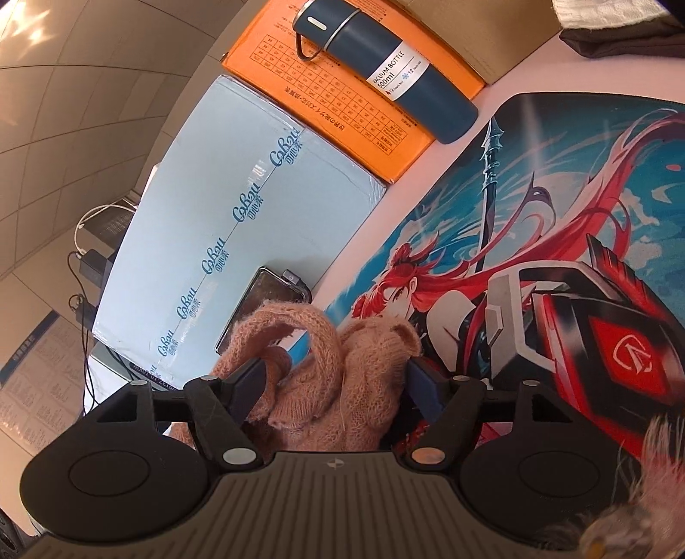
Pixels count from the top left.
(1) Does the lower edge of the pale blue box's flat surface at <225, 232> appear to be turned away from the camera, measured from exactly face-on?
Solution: Yes.
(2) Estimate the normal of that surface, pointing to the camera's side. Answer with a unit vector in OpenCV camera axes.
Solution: [0.13, 0.35, -0.93]
